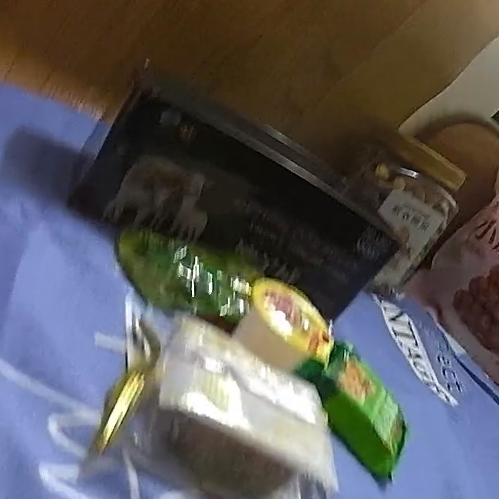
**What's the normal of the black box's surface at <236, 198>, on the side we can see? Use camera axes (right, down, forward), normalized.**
(0.21, 0.43, -0.88)

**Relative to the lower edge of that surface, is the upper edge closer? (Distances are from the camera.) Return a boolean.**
true

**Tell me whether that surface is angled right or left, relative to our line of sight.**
right

